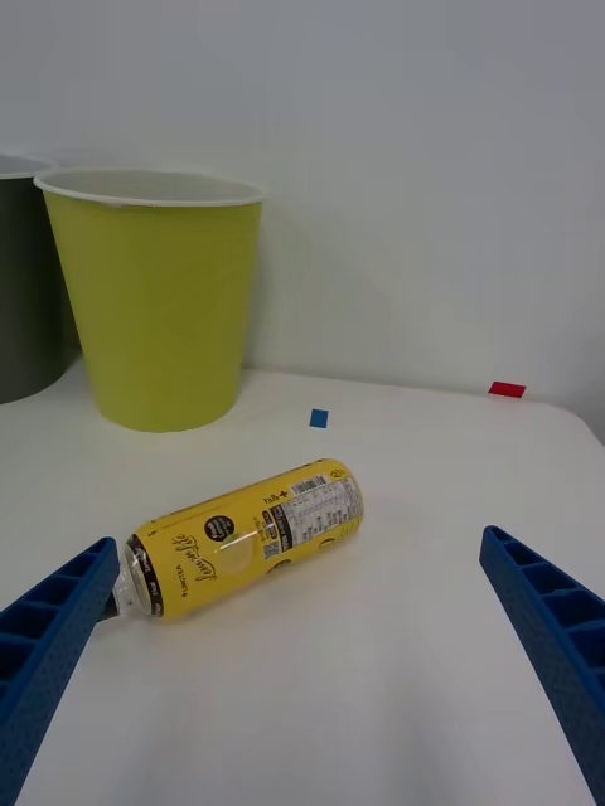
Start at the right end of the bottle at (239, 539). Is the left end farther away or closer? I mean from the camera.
closer

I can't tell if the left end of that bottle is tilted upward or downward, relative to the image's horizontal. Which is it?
downward

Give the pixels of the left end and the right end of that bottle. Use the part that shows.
(109, 597) and (357, 485)

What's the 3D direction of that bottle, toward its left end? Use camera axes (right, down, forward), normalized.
x=-0.81, y=0.26, z=-0.52

